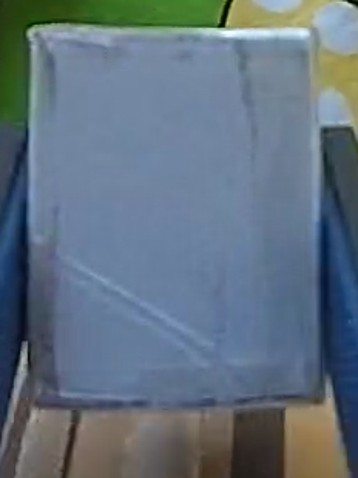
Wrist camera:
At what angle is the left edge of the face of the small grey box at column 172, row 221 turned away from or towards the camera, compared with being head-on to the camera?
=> 1° towards
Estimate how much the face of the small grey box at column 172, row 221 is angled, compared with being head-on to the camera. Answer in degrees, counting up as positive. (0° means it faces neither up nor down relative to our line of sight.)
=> 2
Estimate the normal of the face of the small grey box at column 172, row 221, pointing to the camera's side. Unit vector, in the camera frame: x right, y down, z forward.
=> [0.03, -0.02, -1.00]
